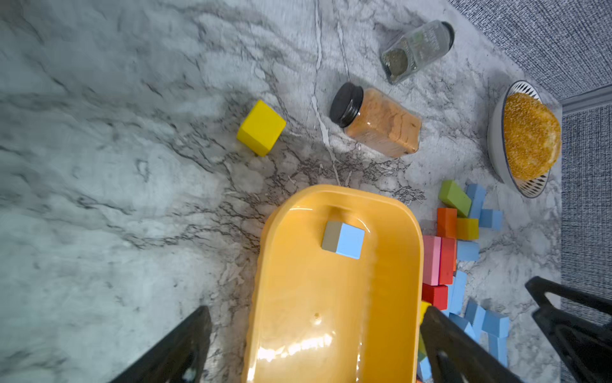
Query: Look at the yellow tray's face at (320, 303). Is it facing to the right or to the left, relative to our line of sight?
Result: Right
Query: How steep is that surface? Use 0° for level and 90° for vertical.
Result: 1 deg
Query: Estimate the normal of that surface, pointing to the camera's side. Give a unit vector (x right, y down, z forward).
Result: [0.41, -0.02, -0.91]
